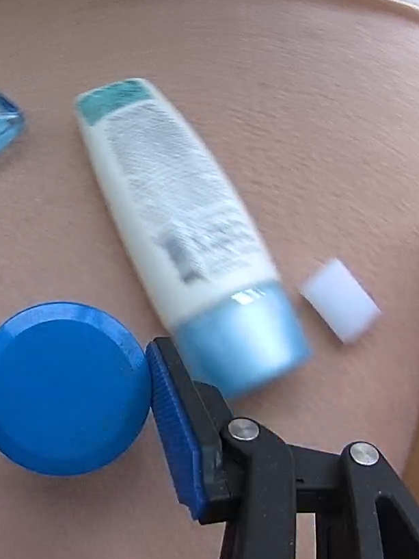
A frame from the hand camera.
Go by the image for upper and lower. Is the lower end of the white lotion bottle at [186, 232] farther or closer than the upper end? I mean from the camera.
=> closer
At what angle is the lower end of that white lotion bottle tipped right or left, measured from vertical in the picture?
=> right by 28 degrees
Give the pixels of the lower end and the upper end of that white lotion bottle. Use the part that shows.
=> [261, 385] and [99, 83]
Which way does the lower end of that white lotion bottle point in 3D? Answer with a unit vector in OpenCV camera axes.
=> [0.44, 0.85, -0.30]
